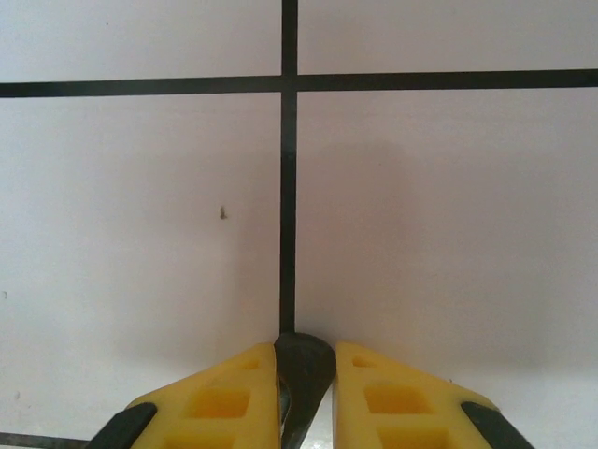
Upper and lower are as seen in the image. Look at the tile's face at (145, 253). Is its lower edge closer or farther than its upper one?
farther
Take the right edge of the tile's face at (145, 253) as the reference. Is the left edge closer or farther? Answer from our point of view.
farther
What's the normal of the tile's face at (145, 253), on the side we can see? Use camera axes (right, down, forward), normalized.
x=-0.11, y=0.09, z=-0.99
